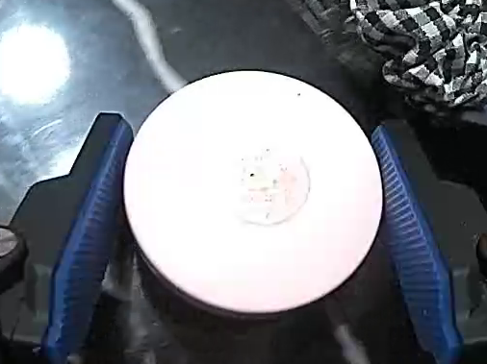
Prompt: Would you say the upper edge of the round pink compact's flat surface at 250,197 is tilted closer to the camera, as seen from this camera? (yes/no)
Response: No

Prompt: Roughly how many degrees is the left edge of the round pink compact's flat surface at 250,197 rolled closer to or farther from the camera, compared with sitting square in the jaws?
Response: 5° closer

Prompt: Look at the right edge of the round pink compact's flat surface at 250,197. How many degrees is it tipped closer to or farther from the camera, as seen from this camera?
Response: 6° farther

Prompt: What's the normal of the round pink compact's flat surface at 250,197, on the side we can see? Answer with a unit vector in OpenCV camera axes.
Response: x=0.10, y=-0.26, z=-0.96

